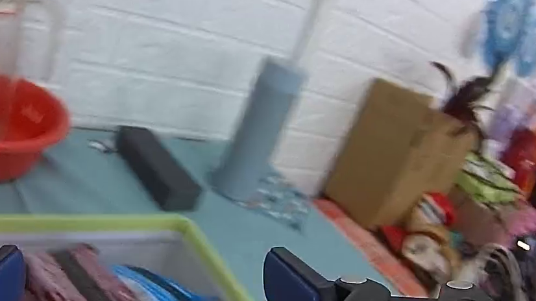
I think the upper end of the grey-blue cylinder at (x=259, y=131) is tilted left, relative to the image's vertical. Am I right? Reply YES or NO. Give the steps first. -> Ends: upper (x=287, y=63); lower (x=229, y=198)
Result: NO
